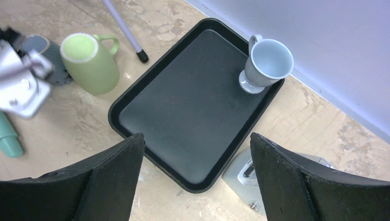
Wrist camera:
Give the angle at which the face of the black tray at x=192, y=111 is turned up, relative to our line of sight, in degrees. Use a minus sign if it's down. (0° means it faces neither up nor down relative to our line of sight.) 18
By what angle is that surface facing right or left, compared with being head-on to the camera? Right by 7 deg.
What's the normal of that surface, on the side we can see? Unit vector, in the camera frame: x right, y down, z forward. (0.13, -0.30, -0.94)
